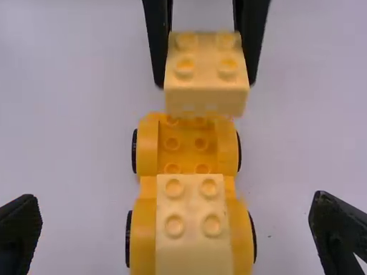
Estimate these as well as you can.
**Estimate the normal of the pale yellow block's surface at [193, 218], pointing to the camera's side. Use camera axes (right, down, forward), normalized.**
(0.11, -0.47, -0.88)

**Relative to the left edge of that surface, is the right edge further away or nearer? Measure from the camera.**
Further away.

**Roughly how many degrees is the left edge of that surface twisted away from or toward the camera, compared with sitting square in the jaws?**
5 degrees toward.

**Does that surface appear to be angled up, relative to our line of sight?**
Yep.

